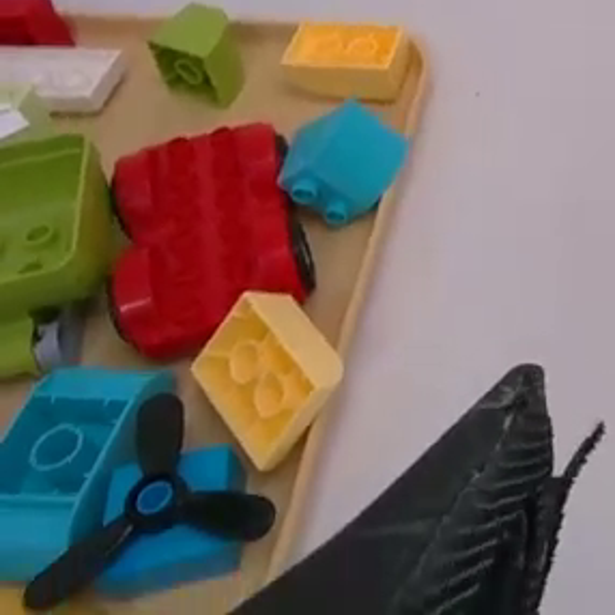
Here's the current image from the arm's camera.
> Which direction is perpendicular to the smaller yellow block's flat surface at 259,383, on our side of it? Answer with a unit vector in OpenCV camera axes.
(-0.54, -0.19, -0.82)
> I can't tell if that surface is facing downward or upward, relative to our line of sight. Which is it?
Up
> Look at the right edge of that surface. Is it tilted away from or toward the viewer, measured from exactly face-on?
Toward
